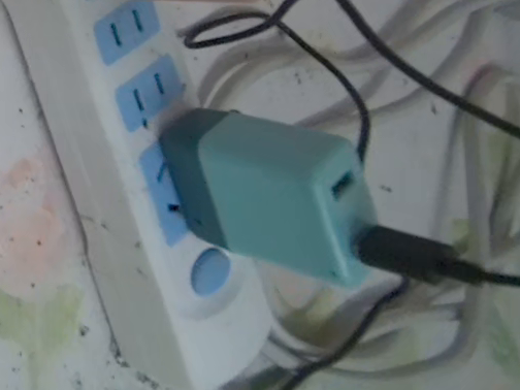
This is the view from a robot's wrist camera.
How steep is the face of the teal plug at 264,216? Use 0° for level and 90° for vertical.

88 degrees

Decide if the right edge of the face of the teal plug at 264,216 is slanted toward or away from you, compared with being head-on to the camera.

toward me

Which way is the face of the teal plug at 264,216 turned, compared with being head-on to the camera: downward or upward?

downward

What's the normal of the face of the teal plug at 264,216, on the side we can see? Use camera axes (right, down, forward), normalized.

x=-0.45, y=0.54, z=-0.71

